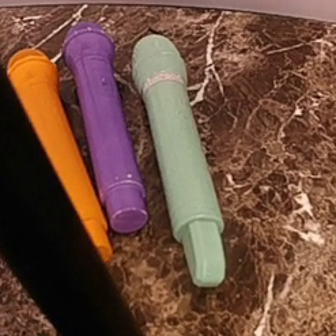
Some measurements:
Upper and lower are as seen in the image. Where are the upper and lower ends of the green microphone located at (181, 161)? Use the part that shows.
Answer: (149, 35) and (211, 287)
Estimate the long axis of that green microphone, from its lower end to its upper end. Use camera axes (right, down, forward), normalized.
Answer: [-0.17, -0.75, 0.64]
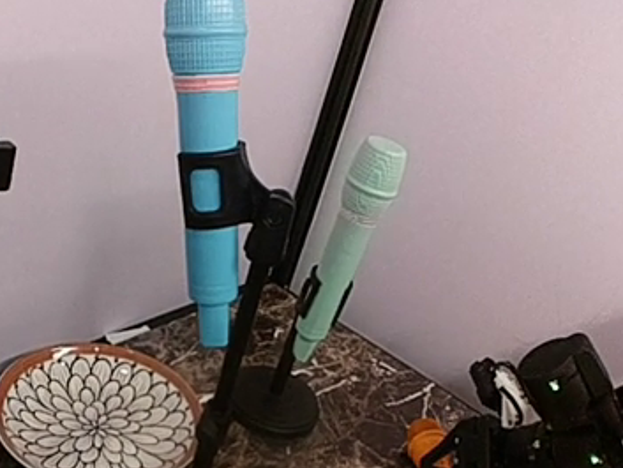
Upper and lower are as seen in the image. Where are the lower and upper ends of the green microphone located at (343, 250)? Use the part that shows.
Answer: (297, 360) and (389, 139)
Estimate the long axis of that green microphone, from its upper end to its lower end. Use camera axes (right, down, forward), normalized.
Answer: [-0.31, 0.82, 0.48]
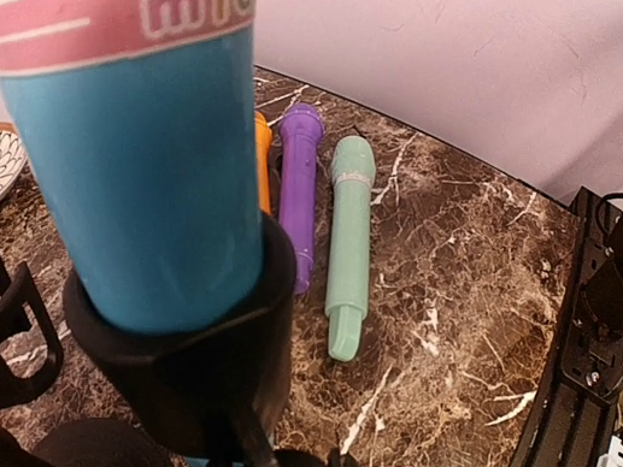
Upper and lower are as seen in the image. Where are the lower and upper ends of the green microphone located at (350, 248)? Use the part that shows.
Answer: (344, 360) and (353, 136)
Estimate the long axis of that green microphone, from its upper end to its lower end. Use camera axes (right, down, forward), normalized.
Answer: [-0.09, 0.77, -0.63]
